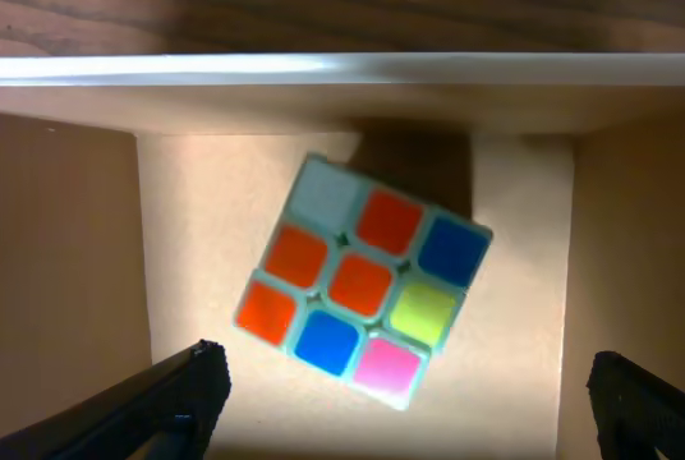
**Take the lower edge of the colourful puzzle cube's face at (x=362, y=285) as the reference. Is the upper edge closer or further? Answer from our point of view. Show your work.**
Normal (right, down, forward): x=-0.19, y=0.11, z=-0.98
Result: Closer

